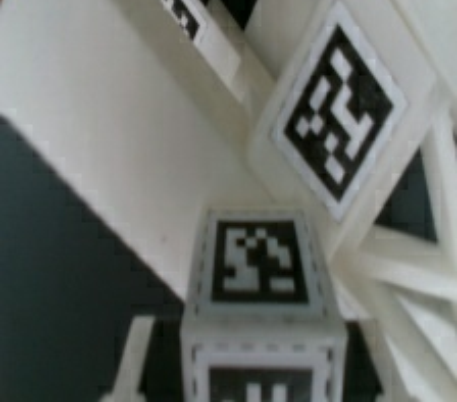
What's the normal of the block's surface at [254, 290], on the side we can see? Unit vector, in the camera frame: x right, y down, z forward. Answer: (-0.01, -0.87, -0.49)
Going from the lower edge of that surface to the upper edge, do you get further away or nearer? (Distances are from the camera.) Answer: Further away.
